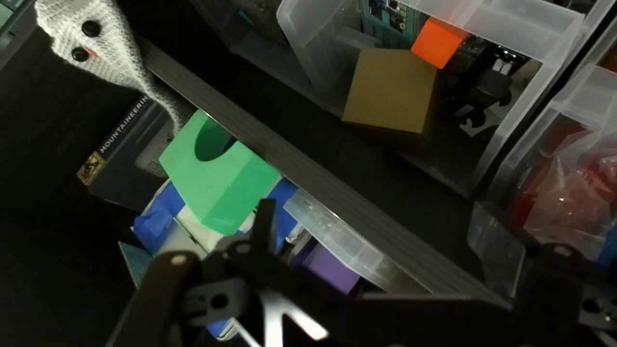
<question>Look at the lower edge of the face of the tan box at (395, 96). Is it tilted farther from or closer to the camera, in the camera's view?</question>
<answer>Closer</answer>
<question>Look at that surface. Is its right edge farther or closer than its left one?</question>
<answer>Closer</answer>
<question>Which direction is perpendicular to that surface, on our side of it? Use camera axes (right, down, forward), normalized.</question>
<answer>[-0.37, -0.19, -0.91]</answer>
